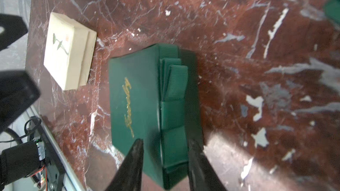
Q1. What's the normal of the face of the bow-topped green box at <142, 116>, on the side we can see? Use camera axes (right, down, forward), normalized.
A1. [-0.75, 0.13, -0.65]

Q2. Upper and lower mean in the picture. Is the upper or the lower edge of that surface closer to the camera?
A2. the upper edge

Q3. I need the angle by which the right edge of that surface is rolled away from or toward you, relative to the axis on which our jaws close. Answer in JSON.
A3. {"direction": "toward", "degrees": 50}

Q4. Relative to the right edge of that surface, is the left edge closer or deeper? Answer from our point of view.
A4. deeper

